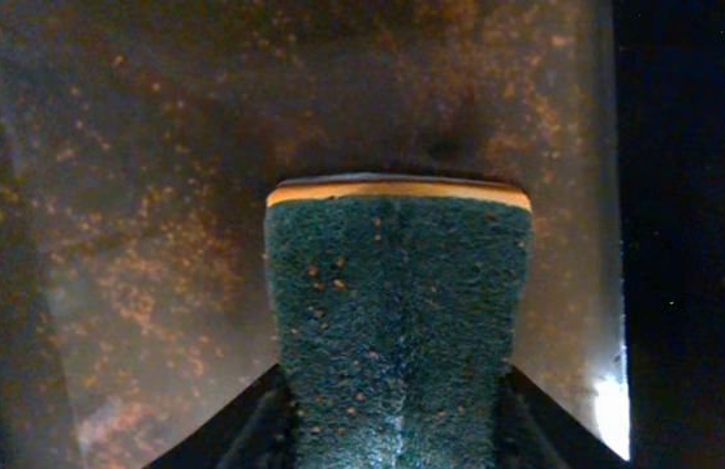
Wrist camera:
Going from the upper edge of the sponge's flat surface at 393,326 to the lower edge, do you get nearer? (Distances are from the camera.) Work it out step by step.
Normal (right, down, forward): (-0.03, 0.13, -0.99)
Result: no

